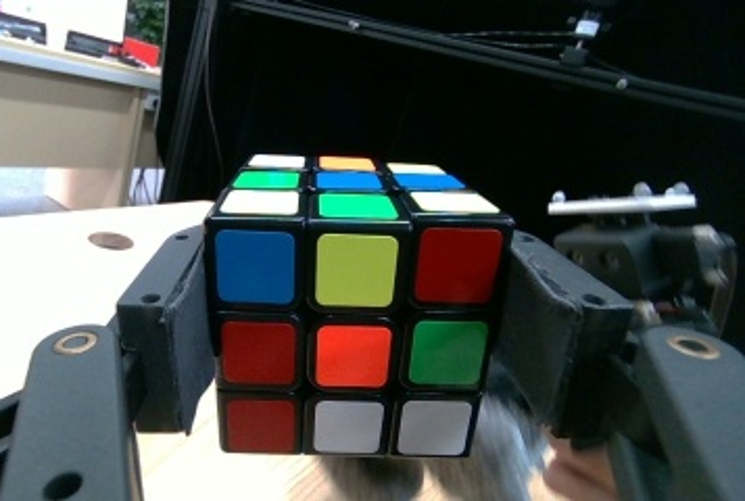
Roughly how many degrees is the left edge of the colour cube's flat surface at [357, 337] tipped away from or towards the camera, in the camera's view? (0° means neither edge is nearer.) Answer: towards by 6 degrees
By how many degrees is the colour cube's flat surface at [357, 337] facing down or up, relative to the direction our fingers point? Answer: down by 1 degree
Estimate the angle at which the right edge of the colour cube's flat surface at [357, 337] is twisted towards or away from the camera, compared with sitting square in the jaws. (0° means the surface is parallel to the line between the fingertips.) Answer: towards by 1 degree
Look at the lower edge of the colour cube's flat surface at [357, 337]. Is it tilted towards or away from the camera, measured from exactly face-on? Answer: away
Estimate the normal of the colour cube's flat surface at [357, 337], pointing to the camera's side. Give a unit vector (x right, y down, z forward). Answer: x=0.12, y=0.33, z=-0.93
